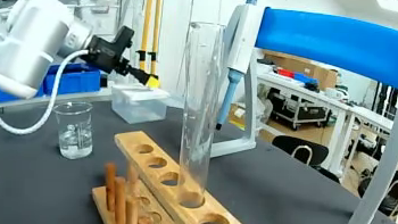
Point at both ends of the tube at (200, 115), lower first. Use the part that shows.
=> (189, 207) and (209, 23)
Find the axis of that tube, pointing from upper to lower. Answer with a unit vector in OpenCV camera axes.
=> [-0.11, 0.95, 0.31]
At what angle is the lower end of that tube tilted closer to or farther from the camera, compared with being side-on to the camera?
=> 22 degrees farther.
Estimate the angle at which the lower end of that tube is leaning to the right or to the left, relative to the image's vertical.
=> 6 degrees left.
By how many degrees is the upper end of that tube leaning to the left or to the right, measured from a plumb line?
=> 1 degree left.
